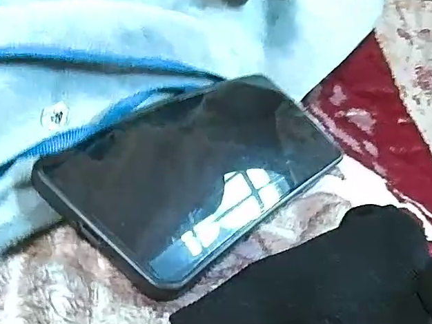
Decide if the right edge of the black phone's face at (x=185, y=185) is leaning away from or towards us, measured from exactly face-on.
Away.
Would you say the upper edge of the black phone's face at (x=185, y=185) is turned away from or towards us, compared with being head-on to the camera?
Away.
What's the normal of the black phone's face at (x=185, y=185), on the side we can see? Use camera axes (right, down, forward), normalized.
x=0.46, y=-0.64, z=-0.62
